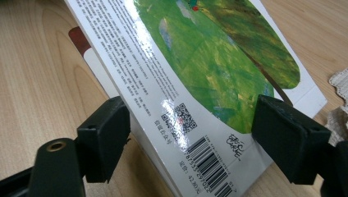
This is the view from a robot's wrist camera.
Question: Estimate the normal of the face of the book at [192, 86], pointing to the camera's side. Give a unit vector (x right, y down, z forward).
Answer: x=0.29, y=-0.22, z=-0.93

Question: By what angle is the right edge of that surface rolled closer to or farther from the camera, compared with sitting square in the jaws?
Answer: farther from the camera by 16°

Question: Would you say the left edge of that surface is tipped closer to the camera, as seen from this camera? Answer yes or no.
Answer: yes

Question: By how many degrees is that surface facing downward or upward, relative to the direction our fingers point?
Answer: upward by 31°

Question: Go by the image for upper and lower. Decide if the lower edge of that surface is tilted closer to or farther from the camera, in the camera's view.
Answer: closer to the camera

